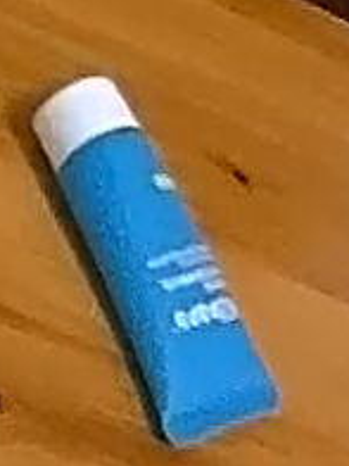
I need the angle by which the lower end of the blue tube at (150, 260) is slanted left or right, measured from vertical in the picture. Right by 25°
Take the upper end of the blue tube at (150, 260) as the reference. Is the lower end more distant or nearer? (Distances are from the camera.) Nearer
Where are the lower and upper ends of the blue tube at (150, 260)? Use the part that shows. (225, 437) and (64, 87)
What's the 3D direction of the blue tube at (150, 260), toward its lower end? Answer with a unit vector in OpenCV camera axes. [0.44, 0.87, -0.22]
